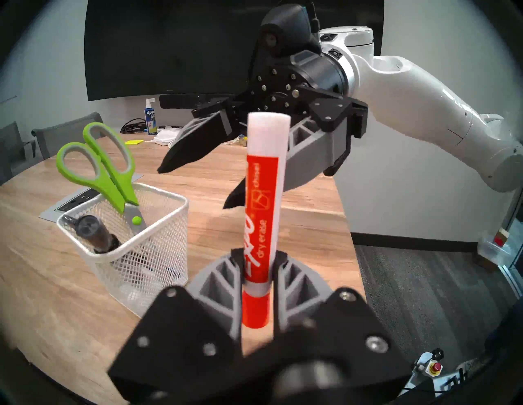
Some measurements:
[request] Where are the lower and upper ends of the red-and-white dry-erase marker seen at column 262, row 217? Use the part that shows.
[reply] column 254, row 328 and column 269, row 112
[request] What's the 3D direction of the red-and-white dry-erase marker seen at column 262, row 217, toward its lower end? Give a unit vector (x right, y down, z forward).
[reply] (-0.06, 0.94, 0.34)
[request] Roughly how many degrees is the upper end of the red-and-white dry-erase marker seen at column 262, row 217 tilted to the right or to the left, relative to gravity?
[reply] 0°
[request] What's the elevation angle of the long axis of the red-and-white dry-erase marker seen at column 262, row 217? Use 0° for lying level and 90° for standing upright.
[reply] 81°
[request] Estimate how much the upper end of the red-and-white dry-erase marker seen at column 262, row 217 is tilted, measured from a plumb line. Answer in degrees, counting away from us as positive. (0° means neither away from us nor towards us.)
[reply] 9
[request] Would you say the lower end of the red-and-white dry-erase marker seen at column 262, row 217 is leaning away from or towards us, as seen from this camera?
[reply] away from us
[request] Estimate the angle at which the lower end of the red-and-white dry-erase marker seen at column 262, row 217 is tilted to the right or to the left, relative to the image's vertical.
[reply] 4° to the left
